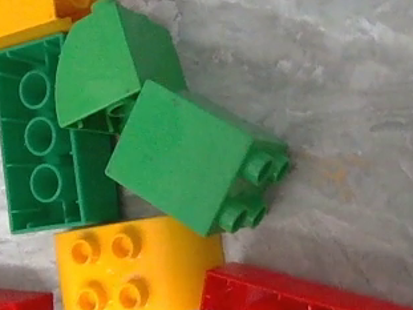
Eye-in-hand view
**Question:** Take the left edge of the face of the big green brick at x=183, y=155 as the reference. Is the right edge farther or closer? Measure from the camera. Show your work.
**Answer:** Normal (right, down, forward): x=-0.43, y=-0.05, z=-0.90
Result: closer

